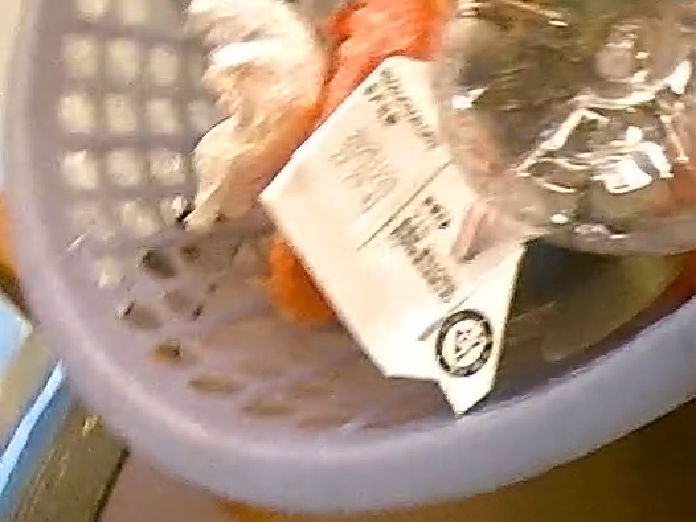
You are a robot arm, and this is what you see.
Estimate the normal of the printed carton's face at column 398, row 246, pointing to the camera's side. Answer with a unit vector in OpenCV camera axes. (-0.46, -0.03, -0.89)
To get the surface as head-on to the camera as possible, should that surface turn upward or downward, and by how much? Turn it down by 3 deg.
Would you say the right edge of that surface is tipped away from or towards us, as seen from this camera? Towards.
